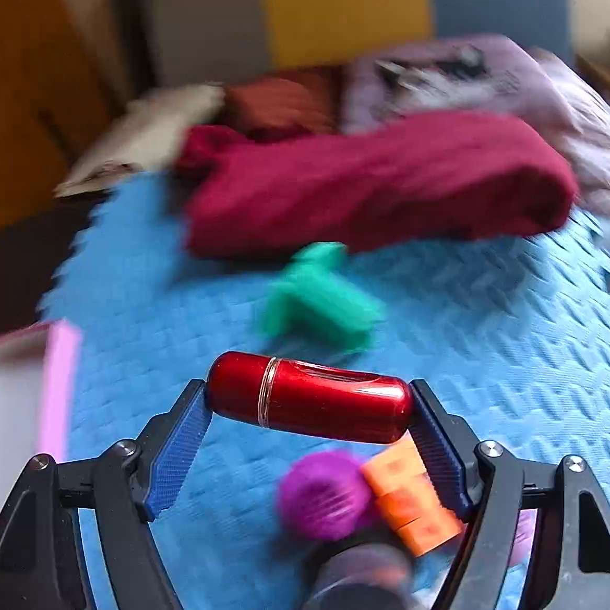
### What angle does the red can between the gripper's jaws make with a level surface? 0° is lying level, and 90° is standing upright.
7°

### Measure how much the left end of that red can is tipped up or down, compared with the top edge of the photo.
11° up

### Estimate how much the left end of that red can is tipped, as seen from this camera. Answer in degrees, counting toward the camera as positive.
-5

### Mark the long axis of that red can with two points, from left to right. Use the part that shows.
(207, 376) and (410, 417)

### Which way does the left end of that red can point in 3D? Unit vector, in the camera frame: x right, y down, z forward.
x=-0.97, y=-0.17, z=0.15

